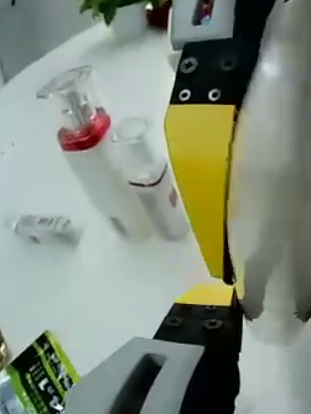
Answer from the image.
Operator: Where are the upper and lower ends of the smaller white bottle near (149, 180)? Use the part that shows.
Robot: (120, 121) and (181, 237)
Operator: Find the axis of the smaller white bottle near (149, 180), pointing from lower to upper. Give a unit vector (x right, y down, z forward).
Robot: [-0.38, -0.64, -0.67]
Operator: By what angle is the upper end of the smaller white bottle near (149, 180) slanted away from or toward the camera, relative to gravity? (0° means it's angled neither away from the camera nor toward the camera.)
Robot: 6° away from the camera
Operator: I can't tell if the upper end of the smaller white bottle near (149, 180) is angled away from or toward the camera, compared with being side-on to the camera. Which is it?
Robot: toward the camera
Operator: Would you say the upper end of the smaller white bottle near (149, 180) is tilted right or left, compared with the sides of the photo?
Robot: left
